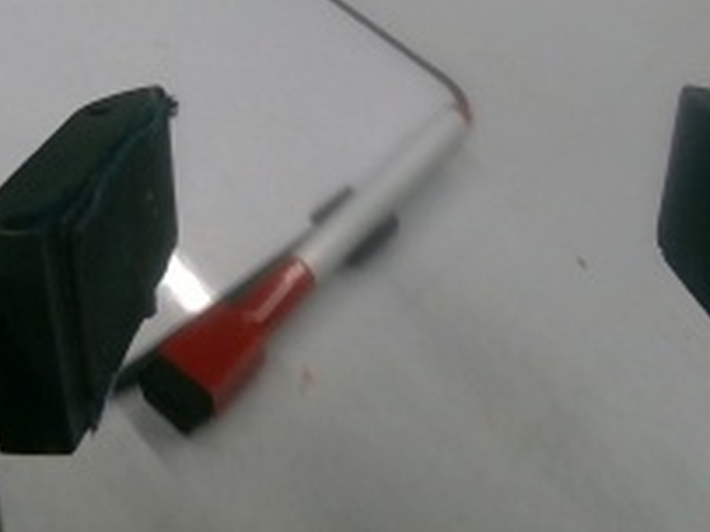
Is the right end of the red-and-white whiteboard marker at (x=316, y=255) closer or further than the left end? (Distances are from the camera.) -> further
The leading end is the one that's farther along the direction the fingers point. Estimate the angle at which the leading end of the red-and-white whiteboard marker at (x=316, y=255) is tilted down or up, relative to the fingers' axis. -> up by 17°
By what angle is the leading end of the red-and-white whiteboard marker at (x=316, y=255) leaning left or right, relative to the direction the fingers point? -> right by 35°
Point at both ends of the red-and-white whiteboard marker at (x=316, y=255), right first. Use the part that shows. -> (x=461, y=112) and (x=157, y=411)
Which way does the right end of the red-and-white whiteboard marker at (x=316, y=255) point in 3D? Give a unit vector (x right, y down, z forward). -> [0.56, -0.59, 0.58]
